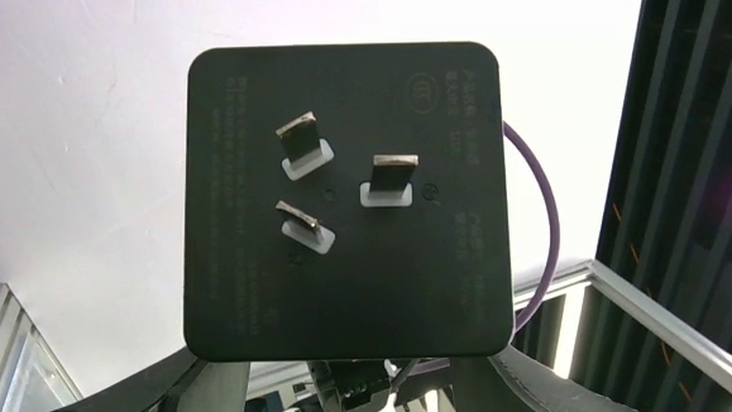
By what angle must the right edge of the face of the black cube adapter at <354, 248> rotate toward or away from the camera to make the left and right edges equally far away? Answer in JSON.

{"turn": "toward", "degrees": 2}

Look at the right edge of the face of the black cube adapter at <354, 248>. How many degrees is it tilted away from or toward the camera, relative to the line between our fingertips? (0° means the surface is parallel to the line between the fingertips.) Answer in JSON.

{"direction": "away", "degrees": 2}

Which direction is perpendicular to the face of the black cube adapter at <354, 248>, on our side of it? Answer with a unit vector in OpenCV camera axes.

[0.05, -0.19, -0.98]

